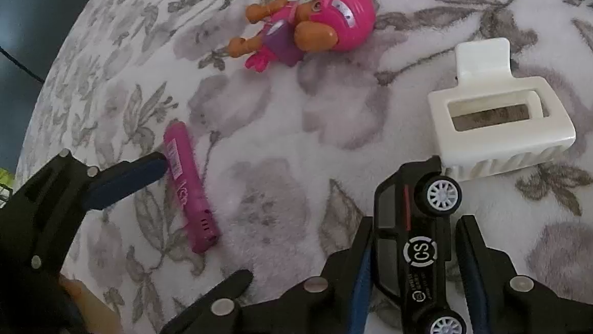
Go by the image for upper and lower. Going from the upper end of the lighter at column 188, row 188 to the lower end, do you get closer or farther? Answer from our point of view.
Closer.
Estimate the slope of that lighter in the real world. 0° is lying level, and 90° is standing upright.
0 degrees.
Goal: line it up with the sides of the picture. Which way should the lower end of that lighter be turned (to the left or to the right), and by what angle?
Turn it to the left by 17 degrees.
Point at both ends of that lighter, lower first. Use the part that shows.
column 210, row 251 and column 172, row 123
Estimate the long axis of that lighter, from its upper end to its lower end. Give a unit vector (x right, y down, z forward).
[0.43, 0.78, -0.46]
